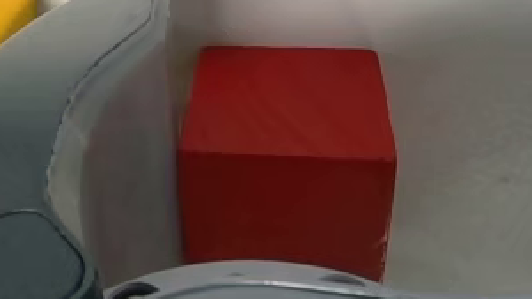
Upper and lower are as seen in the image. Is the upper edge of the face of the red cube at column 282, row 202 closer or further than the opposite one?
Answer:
Closer.
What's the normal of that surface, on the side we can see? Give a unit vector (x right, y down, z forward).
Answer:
(-0.01, 0.54, -0.84)
